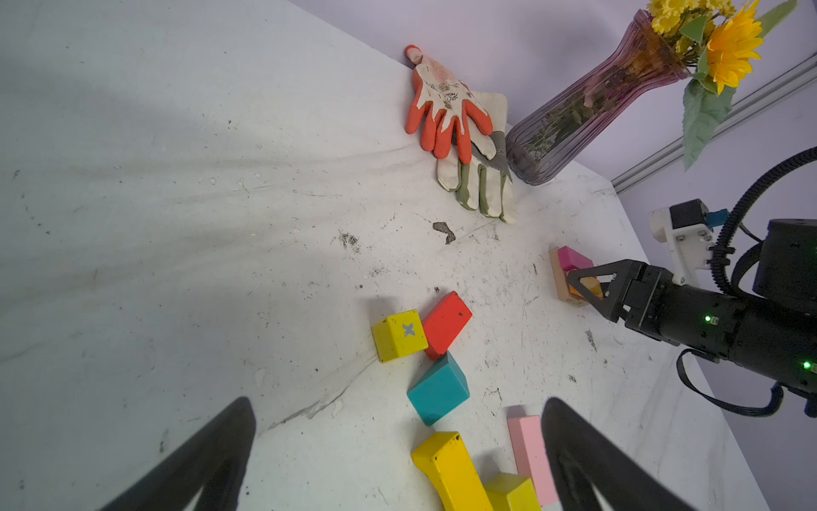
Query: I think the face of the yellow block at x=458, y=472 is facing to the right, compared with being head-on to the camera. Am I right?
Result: yes
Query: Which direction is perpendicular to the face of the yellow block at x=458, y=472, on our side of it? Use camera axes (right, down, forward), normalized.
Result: [0.50, -0.42, -0.76]
